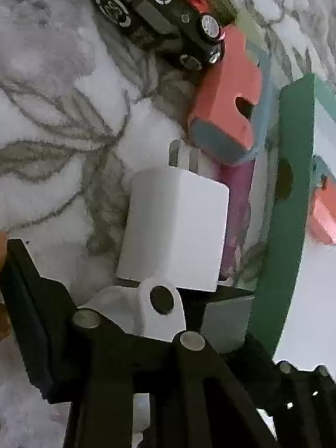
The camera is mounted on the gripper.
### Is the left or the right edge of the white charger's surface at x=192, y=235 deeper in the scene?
Right.

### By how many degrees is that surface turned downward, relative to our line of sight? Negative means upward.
0

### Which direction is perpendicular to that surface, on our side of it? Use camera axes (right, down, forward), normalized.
x=0.65, y=-0.03, z=-0.76

